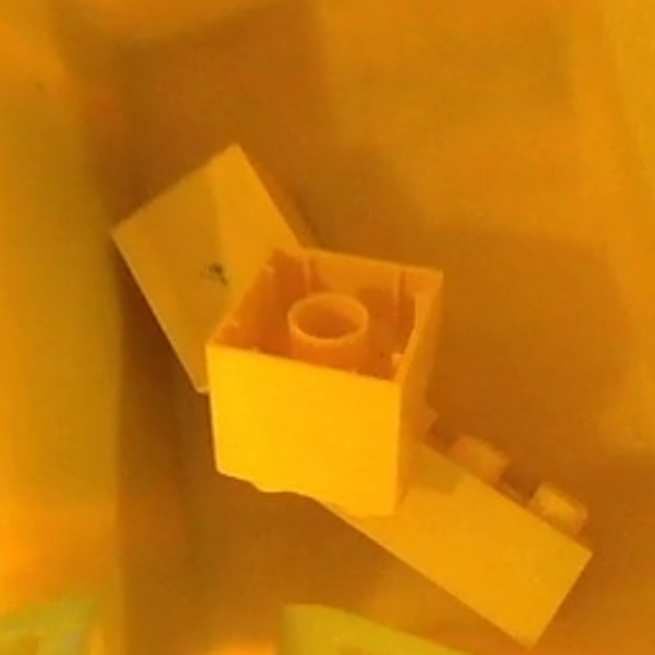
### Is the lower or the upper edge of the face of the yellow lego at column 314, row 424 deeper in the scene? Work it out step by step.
Normal (right, down, forward): x=-0.21, y=0.48, z=-0.85
Result: The lower edge

